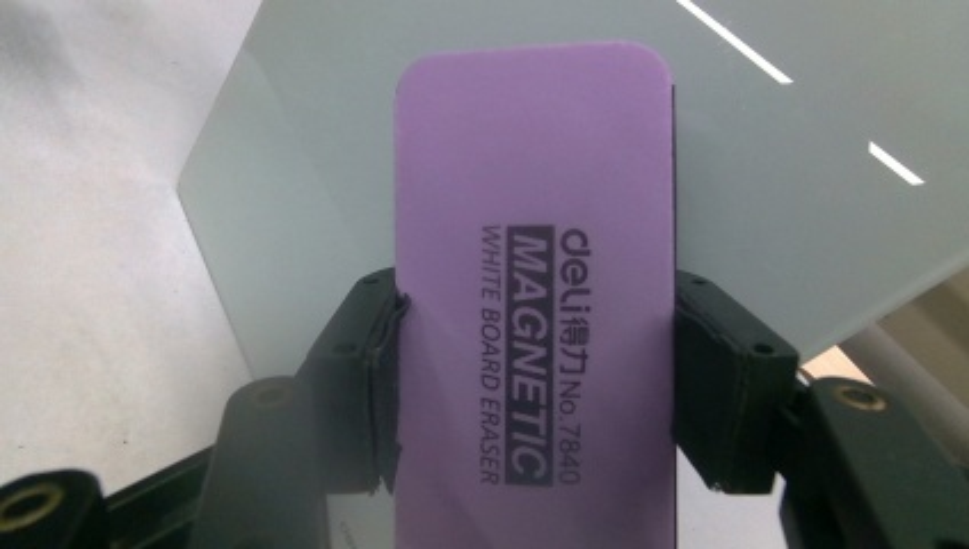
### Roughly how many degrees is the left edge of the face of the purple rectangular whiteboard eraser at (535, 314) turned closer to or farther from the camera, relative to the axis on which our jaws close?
11 degrees farther.

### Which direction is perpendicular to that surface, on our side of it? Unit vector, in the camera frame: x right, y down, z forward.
(-0.18, -0.01, -0.98)

